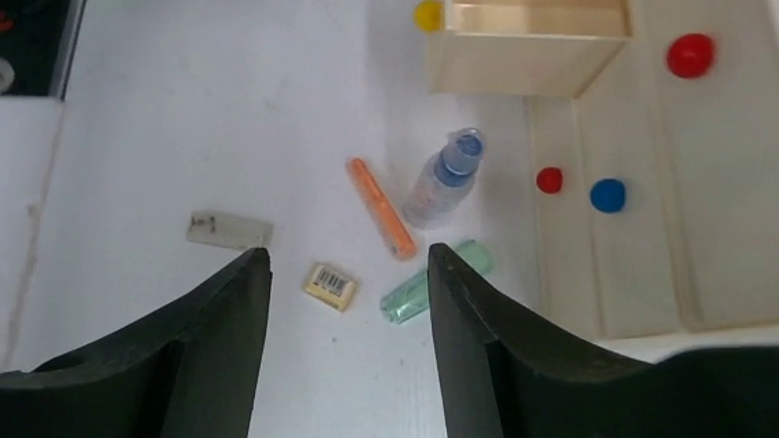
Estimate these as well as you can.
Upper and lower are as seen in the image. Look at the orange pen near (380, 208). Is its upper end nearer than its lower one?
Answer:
nope
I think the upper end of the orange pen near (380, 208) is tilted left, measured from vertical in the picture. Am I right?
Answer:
yep
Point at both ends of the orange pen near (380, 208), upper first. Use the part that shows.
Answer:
(352, 159) and (409, 258)
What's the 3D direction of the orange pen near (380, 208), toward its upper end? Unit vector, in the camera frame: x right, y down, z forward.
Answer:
[-0.48, -0.84, 0.27]
